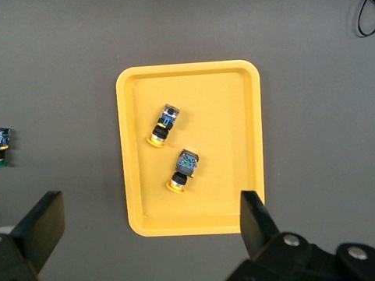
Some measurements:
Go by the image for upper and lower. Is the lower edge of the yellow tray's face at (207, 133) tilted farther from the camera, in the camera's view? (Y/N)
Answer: Y
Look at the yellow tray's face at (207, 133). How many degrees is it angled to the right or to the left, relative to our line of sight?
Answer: Right by 5°
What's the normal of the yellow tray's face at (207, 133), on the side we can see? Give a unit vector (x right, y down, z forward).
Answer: x=0.02, y=0.25, z=-0.97
